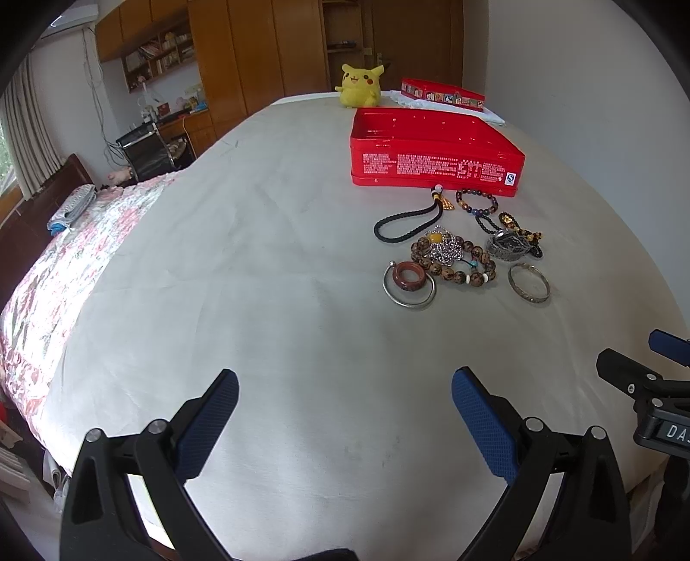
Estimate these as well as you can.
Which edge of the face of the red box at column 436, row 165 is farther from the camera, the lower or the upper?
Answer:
lower
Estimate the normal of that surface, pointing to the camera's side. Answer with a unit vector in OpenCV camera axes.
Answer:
[-0.08, 0.73, -0.68]
